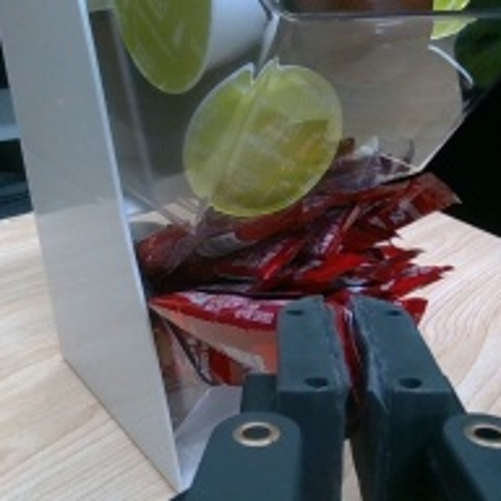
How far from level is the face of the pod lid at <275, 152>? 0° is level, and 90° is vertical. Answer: 69°
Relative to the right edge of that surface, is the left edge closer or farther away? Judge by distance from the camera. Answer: closer
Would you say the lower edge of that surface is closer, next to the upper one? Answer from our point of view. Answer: no
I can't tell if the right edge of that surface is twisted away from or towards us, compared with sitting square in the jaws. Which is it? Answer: away
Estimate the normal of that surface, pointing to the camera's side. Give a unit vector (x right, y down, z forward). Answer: (0.47, 0.72, -0.51)
